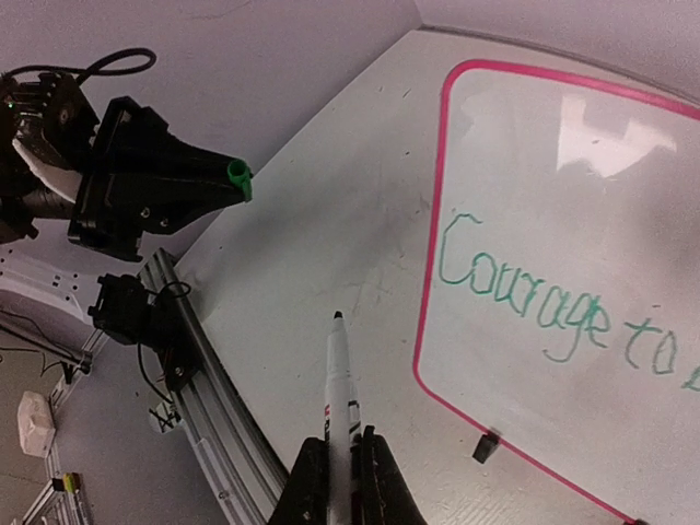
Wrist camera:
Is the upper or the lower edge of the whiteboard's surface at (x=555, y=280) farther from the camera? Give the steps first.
Normal (right, down, forward): [-0.73, 0.35, -0.58]
Result: lower
